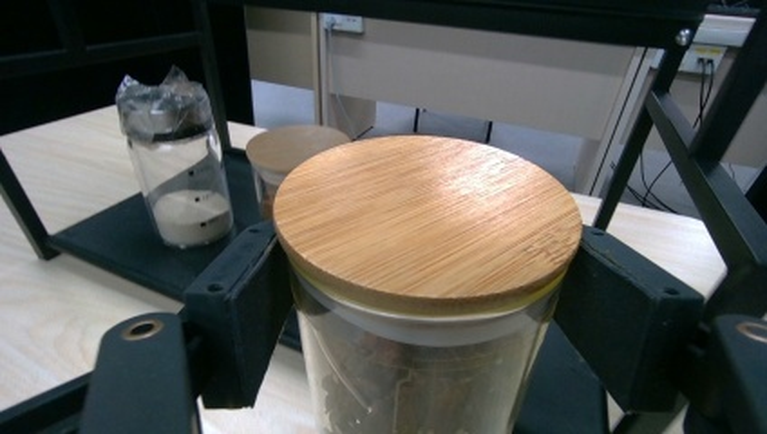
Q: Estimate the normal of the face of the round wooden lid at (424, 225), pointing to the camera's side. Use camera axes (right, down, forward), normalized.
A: (0.02, -0.79, -0.61)
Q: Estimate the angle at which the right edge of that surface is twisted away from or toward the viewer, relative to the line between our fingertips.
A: 0 degrees
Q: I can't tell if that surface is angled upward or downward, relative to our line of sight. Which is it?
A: Upward
